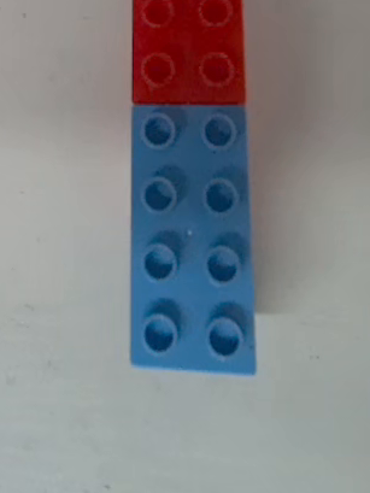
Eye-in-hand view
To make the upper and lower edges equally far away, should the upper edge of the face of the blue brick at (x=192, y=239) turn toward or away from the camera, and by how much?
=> Turn it 3 deg toward the camera.
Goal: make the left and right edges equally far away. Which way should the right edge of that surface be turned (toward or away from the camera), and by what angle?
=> 0 deg.
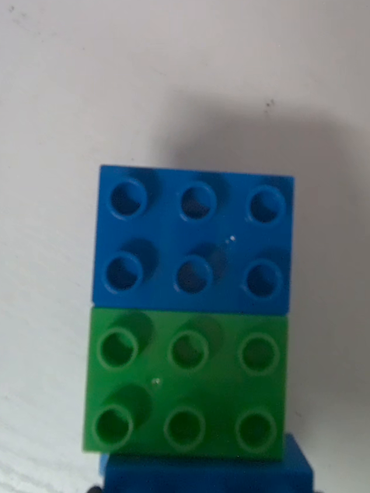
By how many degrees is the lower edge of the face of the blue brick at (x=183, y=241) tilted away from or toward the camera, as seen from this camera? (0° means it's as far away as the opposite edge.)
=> 5 deg toward.
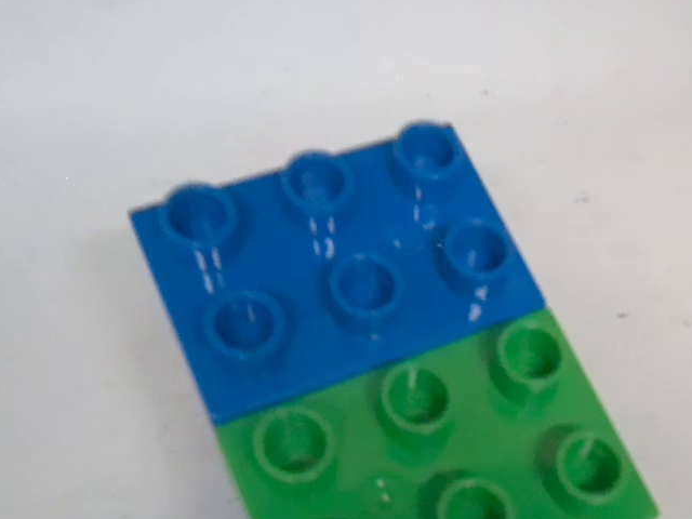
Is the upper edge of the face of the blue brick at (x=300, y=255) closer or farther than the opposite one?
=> Farther.
